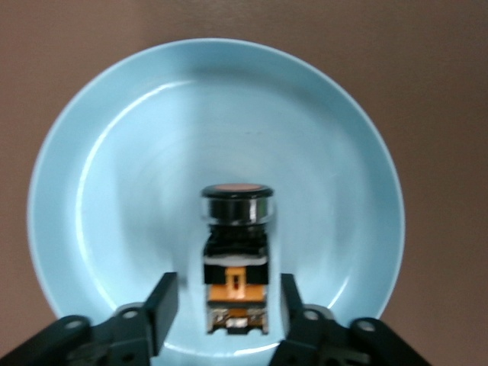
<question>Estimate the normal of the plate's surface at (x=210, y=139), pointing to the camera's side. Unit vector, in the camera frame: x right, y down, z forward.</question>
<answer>x=-0.03, y=0.13, z=-0.99</answer>
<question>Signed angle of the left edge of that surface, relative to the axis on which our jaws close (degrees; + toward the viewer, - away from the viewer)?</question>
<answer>-1</answer>
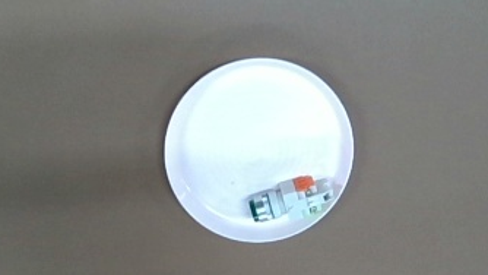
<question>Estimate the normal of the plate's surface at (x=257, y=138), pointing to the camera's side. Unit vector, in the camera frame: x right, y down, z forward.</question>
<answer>x=0.05, y=0.24, z=-0.97</answer>
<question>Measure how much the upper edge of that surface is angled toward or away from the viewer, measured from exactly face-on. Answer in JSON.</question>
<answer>{"direction": "toward", "degrees": 14}</answer>
